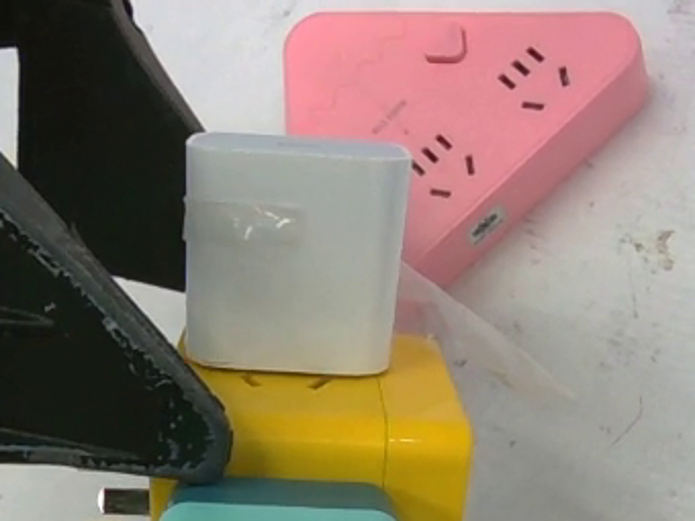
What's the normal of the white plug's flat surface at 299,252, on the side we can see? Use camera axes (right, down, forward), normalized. [-0.01, 0.19, -0.98]
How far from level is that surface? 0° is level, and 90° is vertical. 50°
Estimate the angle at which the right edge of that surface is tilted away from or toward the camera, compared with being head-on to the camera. toward by 4°
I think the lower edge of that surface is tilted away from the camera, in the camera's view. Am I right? yes
